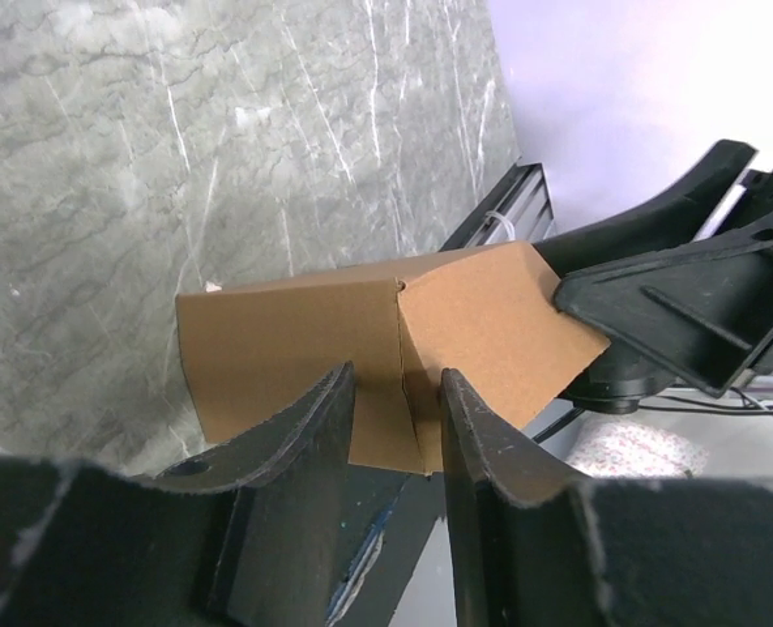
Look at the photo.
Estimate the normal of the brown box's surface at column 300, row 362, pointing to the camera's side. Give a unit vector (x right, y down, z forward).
[-0.53, 0.18, -0.83]
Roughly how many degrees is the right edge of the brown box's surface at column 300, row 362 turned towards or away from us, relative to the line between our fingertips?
28 degrees towards
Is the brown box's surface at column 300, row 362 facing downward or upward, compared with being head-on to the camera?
down
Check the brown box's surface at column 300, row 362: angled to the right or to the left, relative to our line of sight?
left
